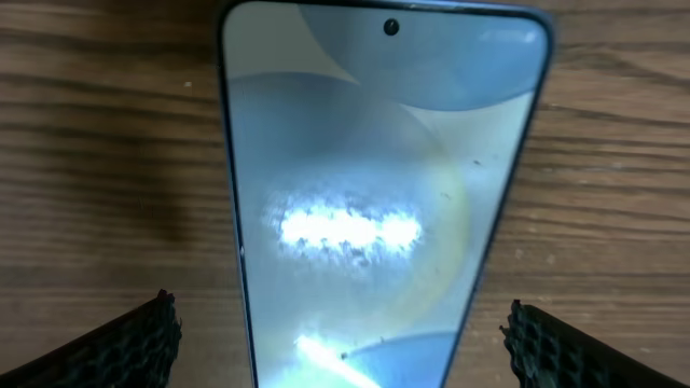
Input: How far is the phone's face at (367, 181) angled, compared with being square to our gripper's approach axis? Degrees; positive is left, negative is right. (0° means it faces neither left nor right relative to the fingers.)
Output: -4
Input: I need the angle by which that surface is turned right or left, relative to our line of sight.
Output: 7° right
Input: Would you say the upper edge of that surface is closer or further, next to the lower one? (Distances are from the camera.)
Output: closer
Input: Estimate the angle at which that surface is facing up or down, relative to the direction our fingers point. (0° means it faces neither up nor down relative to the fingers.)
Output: 4° down
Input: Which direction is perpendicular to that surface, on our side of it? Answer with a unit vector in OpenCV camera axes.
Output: [0.06, 0.49, -0.87]
